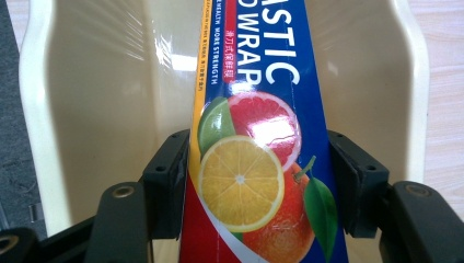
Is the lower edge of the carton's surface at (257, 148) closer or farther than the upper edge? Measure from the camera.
closer
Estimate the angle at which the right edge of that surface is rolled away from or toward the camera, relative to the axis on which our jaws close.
away by 1°
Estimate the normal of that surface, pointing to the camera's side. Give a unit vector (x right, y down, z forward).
[0.01, -0.33, -0.94]
